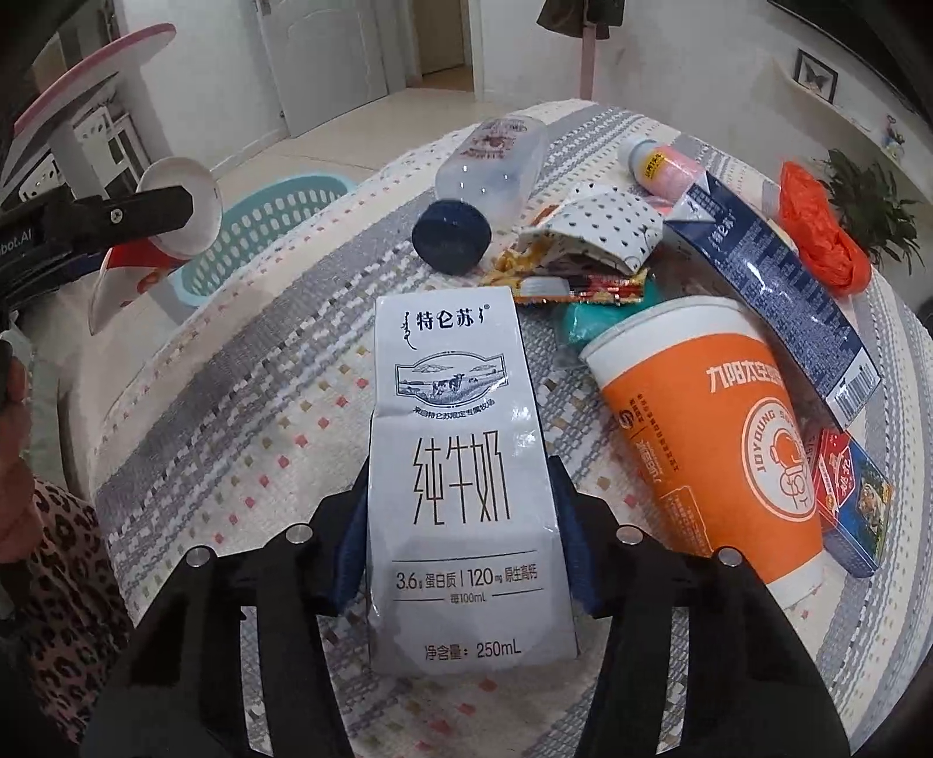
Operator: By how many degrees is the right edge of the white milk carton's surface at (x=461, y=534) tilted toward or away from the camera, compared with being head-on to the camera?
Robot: Toward by 2 deg
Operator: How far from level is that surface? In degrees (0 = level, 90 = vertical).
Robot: 4 deg
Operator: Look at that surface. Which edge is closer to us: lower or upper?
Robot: Lower
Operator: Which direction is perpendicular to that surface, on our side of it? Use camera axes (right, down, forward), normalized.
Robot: x=-0.02, y=-0.56, z=-0.83
